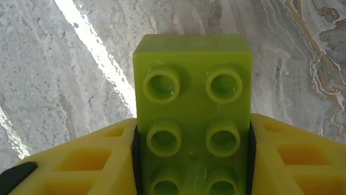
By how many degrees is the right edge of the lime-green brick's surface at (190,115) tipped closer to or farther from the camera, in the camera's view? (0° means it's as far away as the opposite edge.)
0°
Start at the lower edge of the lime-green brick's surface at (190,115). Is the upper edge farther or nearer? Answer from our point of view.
nearer
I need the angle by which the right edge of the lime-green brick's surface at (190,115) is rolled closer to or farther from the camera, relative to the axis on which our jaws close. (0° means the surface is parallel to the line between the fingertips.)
0°
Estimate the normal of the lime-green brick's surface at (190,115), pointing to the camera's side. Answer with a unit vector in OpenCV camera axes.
[-0.06, 0.41, -0.91]
